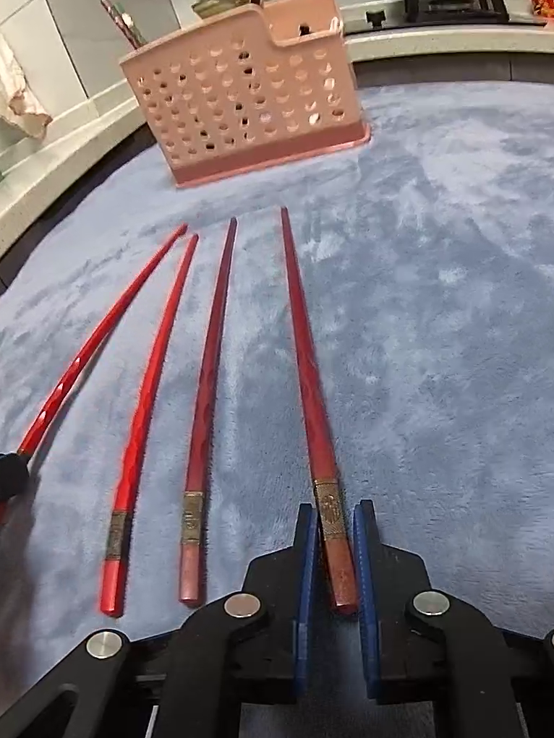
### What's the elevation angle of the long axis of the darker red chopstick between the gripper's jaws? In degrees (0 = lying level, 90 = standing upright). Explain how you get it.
Ends: upper column 283, row 207; lower column 348, row 613
Axis, lower to upper (right, down, forward): [-0.06, -0.68, 0.73]
Up: [-0.34, -0.64, -0.68]
Result: 2°

